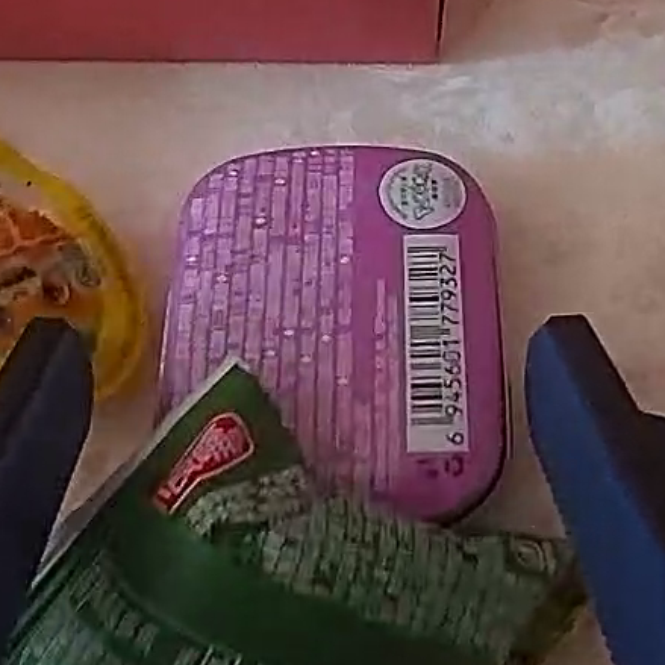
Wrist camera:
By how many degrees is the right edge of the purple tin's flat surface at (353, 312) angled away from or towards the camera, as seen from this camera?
3 degrees towards the camera.
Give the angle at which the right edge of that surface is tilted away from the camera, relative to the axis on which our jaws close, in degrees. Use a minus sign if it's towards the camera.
-5
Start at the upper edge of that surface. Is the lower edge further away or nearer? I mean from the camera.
Nearer.
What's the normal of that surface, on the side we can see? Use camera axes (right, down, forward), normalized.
[-0.06, -0.38, -0.92]
